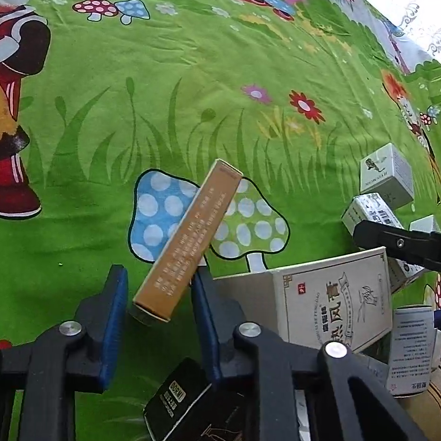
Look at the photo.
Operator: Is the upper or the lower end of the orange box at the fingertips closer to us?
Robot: the lower end
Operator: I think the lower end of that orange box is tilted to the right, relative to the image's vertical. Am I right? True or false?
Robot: false
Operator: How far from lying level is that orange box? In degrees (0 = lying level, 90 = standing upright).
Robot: 0 degrees
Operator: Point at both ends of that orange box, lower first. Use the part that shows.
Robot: <147, 314> and <230, 164>
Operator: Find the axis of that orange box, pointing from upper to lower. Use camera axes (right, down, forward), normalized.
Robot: (-0.39, 0.79, -0.48)
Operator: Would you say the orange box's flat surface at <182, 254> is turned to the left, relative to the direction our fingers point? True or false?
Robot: false
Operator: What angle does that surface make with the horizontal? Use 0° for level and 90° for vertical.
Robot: 7 degrees
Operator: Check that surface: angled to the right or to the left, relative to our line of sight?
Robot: to the right
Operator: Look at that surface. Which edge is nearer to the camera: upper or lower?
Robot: the lower edge
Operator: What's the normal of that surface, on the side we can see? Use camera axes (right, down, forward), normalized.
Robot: (0.38, -0.34, -0.86)
